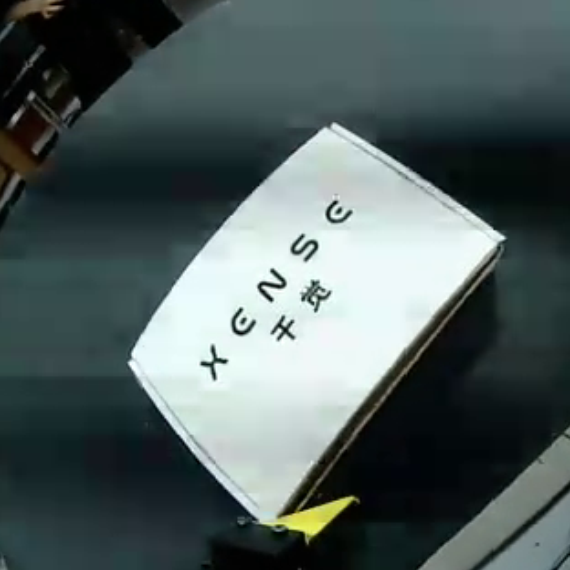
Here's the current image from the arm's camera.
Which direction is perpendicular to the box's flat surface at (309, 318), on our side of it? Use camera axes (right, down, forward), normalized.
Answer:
(-0.36, -0.34, -0.87)
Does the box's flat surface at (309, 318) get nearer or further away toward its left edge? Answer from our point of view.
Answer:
Further away.
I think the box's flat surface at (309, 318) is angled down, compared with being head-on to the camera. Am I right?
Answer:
No.
